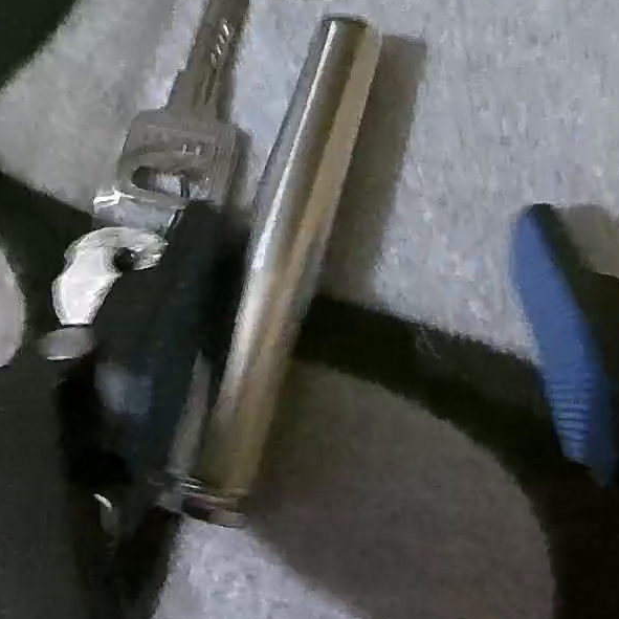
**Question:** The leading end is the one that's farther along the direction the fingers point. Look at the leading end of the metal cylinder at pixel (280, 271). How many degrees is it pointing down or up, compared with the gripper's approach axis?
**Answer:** up by 40°

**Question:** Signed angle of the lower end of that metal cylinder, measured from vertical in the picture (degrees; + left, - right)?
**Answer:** 15

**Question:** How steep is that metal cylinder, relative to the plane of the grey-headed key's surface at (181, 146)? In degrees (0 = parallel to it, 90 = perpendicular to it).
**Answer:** 6°

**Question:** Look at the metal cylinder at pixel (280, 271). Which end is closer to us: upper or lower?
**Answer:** lower

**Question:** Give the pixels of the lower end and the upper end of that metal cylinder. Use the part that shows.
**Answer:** (214, 522) and (351, 18)

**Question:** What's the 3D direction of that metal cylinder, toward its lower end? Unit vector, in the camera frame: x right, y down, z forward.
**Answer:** [-0.24, 0.95, -0.20]

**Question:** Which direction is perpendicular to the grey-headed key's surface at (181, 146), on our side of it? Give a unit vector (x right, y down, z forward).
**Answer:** [-0.03, -0.31, -0.95]

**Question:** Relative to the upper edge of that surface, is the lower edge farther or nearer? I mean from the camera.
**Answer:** nearer

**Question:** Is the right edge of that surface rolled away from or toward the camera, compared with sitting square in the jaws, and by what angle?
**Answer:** away by 3°

